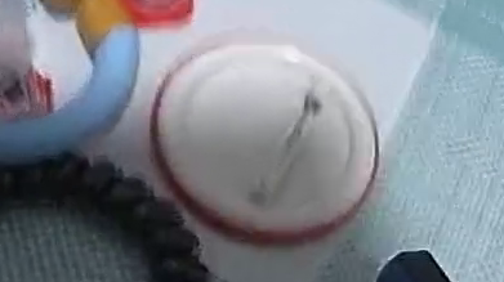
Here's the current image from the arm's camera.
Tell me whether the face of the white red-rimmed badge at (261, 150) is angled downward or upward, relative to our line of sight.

upward

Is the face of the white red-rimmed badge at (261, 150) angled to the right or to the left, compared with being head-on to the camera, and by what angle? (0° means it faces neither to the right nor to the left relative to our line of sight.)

16 degrees to the right

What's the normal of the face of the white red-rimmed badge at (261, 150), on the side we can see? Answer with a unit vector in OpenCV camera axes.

(0.22, -0.51, -0.83)

